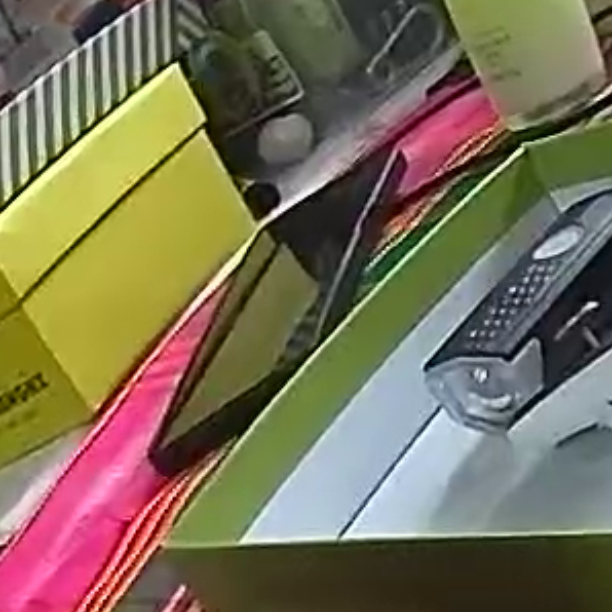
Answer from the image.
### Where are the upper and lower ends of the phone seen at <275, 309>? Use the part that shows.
<400, 151> and <162, 476>

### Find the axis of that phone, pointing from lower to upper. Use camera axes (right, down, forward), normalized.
x=0.48, y=-0.62, z=0.63

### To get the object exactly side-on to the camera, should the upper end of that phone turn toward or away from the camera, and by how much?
Turn it toward the camera by 39 degrees.

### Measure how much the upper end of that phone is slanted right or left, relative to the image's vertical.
Right by 36 degrees.

